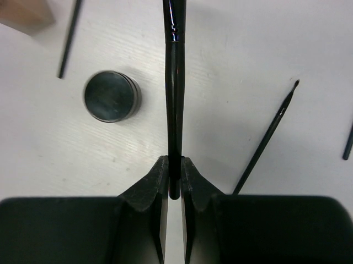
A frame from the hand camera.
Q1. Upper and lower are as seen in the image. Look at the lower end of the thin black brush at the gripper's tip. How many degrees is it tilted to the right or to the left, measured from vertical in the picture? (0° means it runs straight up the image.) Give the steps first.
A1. Ends: lower <174, 198>; upper <176, 0>
Result: To the left by 1 deg

